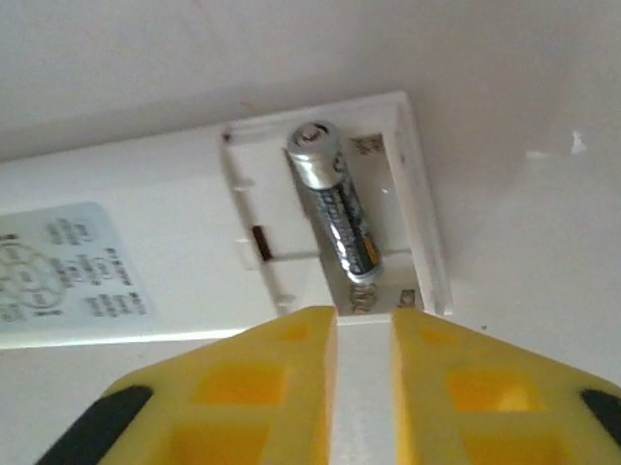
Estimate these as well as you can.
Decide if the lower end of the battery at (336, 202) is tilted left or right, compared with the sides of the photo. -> Right
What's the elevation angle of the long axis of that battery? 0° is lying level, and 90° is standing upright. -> 11°
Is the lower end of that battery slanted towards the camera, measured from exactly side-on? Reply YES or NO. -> NO
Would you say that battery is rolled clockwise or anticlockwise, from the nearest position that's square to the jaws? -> Anticlockwise
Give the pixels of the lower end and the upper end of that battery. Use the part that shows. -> (370, 283) and (303, 123)
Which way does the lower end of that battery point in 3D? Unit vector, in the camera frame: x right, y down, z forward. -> x=0.33, y=0.70, z=0.64
